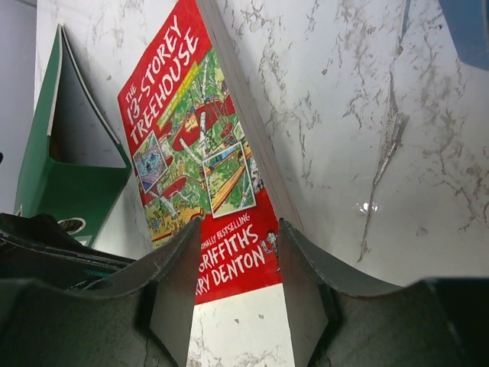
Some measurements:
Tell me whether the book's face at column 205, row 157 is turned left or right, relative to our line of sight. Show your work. Normal (right, down, forward): (-0.69, 0.04, -0.73)
Result: Left.
